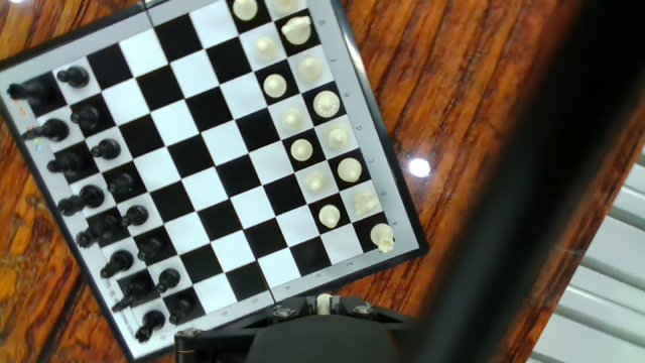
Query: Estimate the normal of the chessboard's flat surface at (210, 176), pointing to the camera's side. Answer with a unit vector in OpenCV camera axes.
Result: x=0.01, y=0.18, z=-0.98
